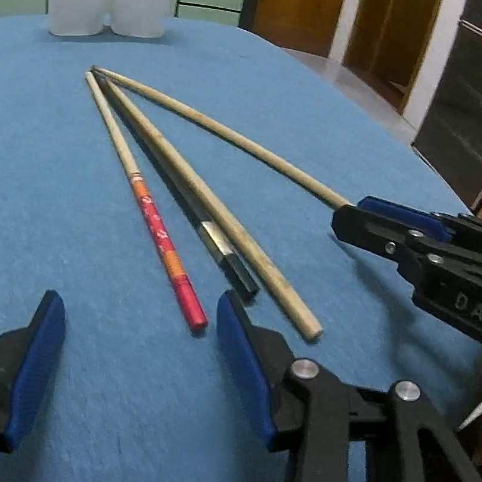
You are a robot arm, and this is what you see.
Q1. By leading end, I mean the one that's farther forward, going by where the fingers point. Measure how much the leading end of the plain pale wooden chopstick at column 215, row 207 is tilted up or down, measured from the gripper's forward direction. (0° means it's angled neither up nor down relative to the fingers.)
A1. 29 degrees up.

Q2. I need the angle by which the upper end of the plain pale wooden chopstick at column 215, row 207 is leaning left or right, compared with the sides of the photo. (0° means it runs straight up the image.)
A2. 40 degrees left.

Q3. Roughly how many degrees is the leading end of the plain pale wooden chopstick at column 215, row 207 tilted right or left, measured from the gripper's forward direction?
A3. 27 degrees left.

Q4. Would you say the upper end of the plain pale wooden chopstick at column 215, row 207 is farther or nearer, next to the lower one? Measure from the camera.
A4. Farther.

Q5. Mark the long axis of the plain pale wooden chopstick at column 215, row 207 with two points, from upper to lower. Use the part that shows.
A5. column 106, row 83 and column 317, row 337

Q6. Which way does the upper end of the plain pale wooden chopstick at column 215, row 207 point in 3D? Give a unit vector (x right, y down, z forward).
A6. (-0.56, -0.69, 0.46)

